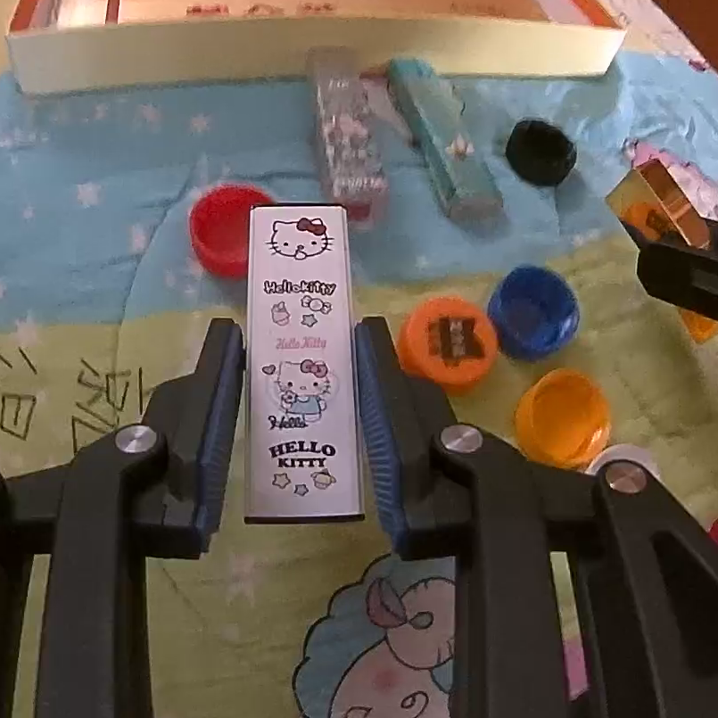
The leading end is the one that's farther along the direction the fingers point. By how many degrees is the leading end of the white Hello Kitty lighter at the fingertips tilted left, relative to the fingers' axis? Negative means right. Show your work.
Ends: upper <294, 205>; lower <301, 522>
Axis, lower to upper (right, down, forward): (-0.08, -0.92, 0.39)
Fingers: (-0.11, -0.54, 0.84)
Result: 1
